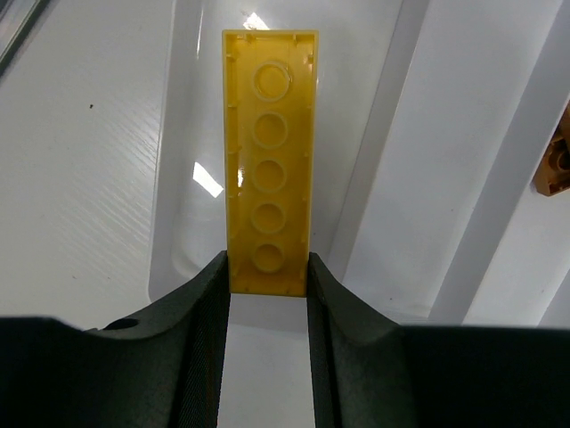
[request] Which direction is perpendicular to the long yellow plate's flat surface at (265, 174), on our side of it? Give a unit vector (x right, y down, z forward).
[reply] [-0.06, 0.31, -0.95]
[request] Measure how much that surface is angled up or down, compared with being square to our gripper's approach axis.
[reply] 32 deg up.
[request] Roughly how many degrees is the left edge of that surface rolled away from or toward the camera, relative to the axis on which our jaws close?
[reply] 3 deg away.
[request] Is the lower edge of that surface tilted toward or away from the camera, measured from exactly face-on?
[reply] Away.
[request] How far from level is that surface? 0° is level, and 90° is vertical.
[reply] 4 deg.
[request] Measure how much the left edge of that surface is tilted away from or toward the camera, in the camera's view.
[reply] 6 deg away.
